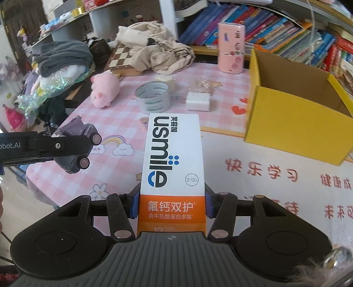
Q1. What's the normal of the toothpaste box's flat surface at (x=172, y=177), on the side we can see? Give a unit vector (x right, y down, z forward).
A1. [0.03, -0.55, -0.83]

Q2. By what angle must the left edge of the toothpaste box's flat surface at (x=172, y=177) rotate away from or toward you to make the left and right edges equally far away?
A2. 0°

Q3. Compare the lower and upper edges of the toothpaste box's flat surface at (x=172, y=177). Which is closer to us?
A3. The lower edge

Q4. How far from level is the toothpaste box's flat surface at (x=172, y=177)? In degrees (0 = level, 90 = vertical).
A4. 10°

